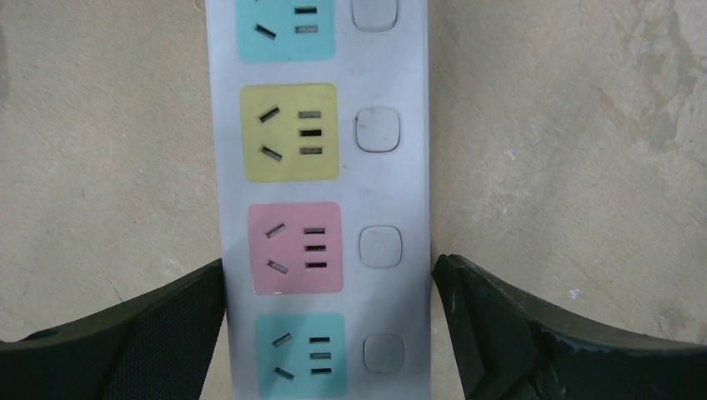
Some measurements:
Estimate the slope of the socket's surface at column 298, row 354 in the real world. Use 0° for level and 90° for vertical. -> 2 deg
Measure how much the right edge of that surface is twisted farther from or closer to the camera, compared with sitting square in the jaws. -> Farther by 1 deg
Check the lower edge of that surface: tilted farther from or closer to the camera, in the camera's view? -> Farther
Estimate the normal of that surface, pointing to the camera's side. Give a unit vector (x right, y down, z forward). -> (0.01, 0.10, -0.99)
